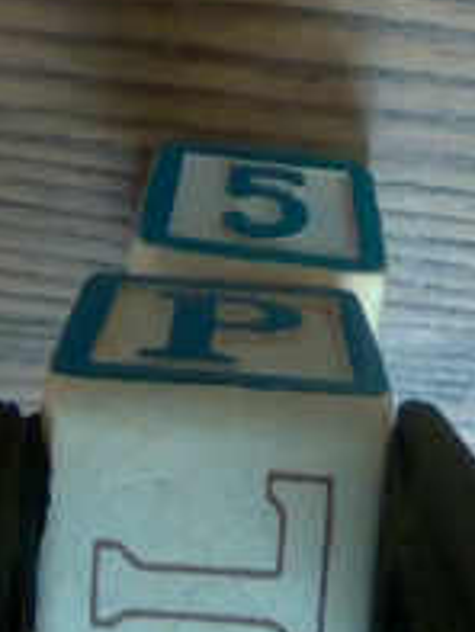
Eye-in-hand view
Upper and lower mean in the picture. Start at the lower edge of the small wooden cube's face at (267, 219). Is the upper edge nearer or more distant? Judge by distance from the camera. More distant.
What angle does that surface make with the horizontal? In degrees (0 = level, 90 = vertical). 88 deg.
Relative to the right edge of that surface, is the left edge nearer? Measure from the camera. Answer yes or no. Yes.
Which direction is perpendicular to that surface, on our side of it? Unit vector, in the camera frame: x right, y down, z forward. x=0.13, y=-0.80, z=-0.58
